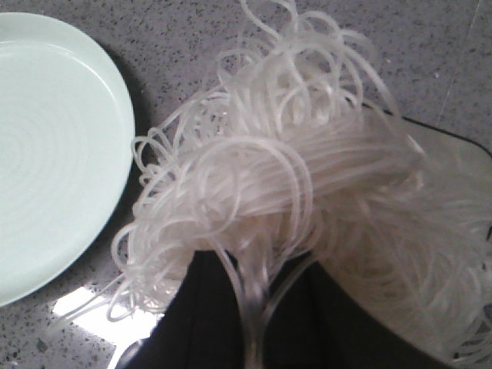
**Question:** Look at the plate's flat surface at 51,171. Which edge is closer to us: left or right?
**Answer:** right

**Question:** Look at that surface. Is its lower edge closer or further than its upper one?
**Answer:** closer

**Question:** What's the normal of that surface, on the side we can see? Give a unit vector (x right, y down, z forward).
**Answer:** x=-0.08, y=-0.27, z=-0.96

